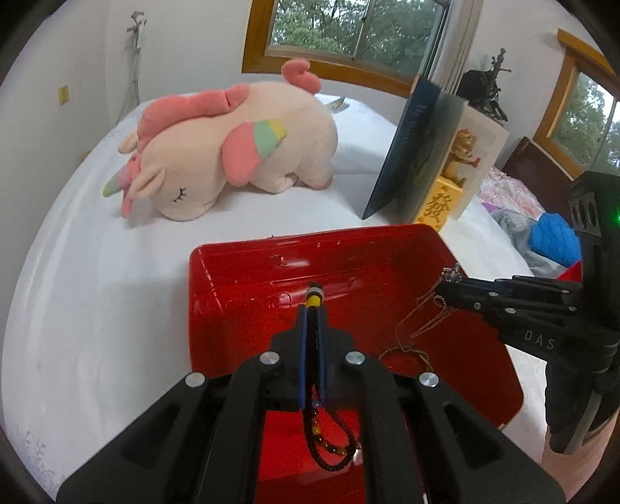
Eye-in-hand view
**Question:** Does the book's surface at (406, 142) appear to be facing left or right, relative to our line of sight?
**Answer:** right

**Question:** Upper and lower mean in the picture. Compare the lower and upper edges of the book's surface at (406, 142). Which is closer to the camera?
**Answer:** upper

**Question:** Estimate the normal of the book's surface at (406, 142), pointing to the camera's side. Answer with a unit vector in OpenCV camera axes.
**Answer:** x=0.63, y=0.65, z=-0.43

